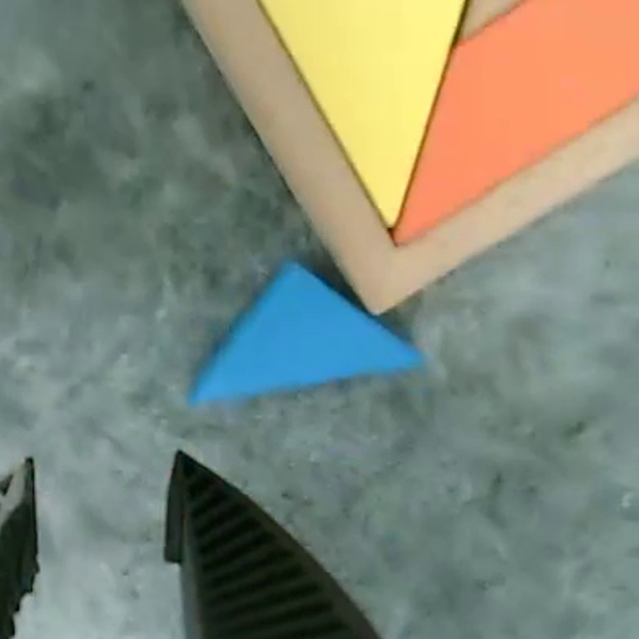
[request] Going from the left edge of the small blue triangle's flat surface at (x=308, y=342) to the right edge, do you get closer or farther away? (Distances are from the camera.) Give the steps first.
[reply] Normal (right, down, forward): x=0.24, y=0.21, z=-0.95
Result: Farther away.
